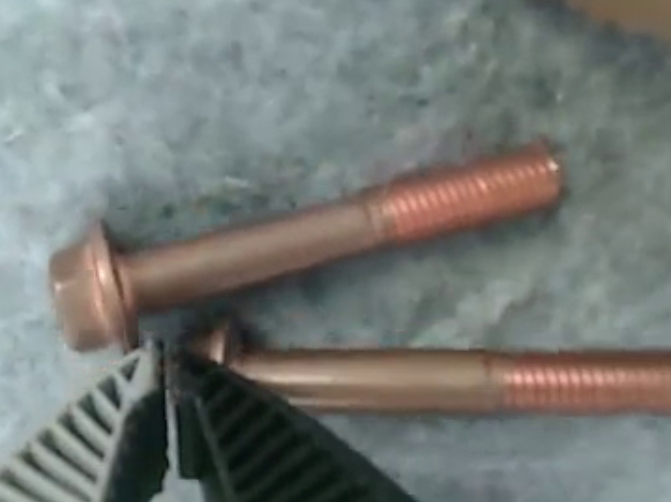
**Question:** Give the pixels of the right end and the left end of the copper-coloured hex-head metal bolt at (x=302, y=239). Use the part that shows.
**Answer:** (x=560, y=167) and (x=55, y=308)

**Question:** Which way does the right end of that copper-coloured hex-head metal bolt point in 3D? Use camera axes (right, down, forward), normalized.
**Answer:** (0.96, -0.27, 0.10)

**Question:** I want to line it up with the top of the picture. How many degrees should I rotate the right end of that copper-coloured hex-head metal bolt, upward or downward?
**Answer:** Turn it down by 16°

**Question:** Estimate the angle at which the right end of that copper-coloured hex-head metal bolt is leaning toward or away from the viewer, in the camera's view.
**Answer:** Away by 4°

